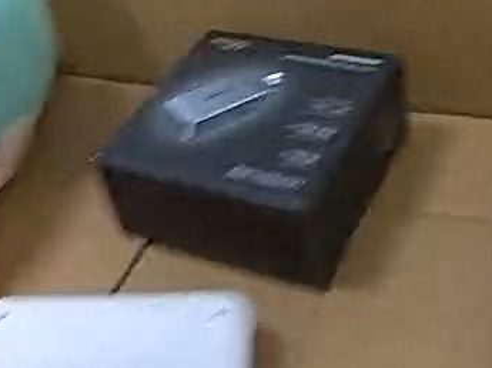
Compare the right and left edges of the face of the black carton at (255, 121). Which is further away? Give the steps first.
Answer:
Normal (right, down, forward): [-0.19, -0.70, -0.69]
Result: left
